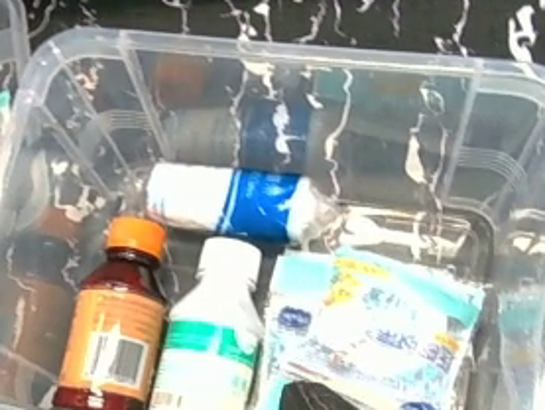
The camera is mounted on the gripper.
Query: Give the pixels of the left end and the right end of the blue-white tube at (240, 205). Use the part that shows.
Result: (146, 190) and (336, 219)
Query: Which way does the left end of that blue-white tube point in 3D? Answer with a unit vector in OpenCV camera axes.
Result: (-0.97, -0.15, 0.17)
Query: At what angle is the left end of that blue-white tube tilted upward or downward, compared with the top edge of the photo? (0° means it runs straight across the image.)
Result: up by 9 deg
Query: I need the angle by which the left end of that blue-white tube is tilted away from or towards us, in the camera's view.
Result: away by 12 deg
